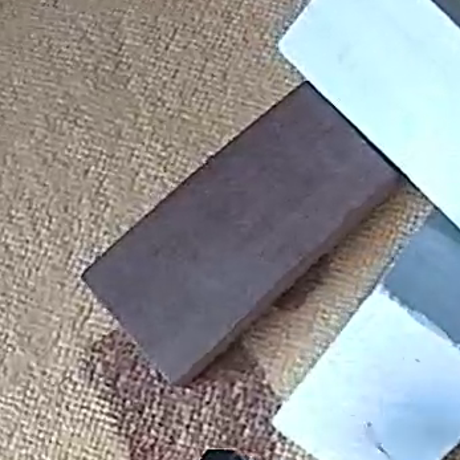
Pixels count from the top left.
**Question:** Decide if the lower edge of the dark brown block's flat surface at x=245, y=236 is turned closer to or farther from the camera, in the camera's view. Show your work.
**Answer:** Normal (right, down, forward): [-0.04, -0.24, -0.97]
Result: closer to the camera

